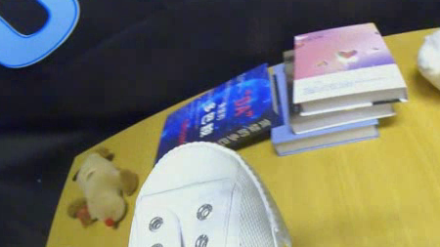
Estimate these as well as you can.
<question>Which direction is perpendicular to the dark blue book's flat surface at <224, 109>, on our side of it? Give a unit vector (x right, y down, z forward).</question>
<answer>(-0.62, -0.61, -0.49)</answer>
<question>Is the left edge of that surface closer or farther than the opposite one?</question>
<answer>Farther.</answer>
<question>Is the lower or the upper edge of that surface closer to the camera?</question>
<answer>Lower.</answer>
